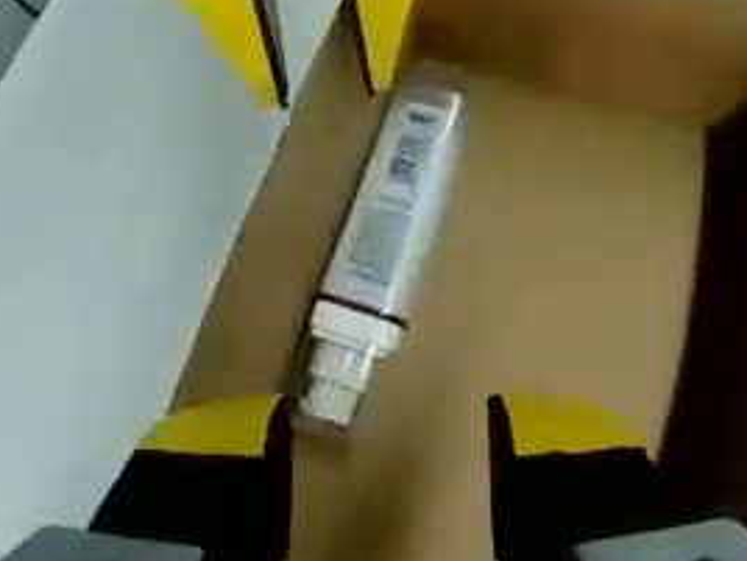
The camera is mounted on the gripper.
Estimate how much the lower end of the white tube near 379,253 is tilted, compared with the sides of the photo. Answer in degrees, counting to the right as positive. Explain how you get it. Ends: lower 321,421; upper 435,84
Result: -19
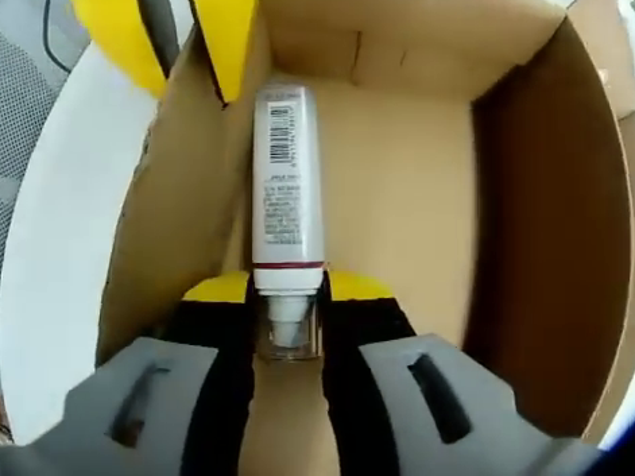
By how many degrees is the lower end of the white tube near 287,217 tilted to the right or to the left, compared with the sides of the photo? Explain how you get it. Ends: lower 288,347; upper 286,85
Result: 1 degree right.
